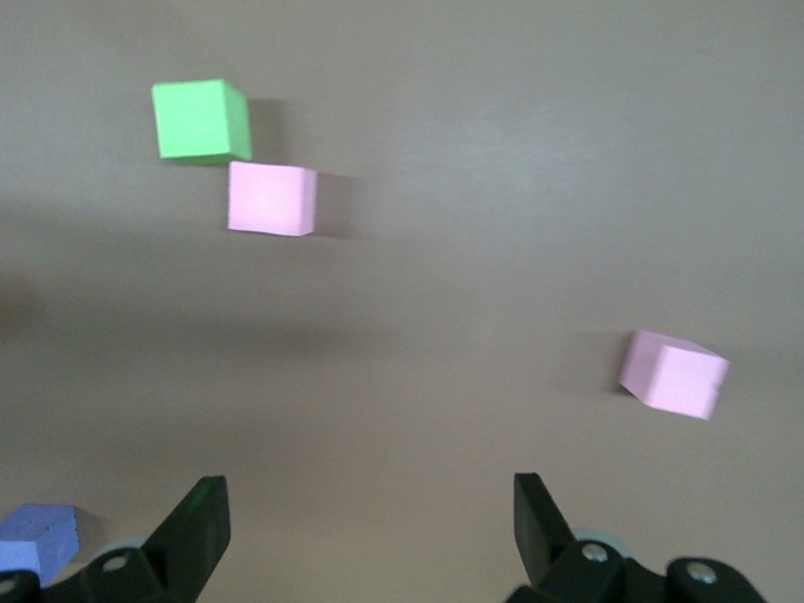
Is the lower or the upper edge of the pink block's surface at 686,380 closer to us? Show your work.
Normal (right, down, forward): (-0.02, 0.17, -0.99)
Result: upper
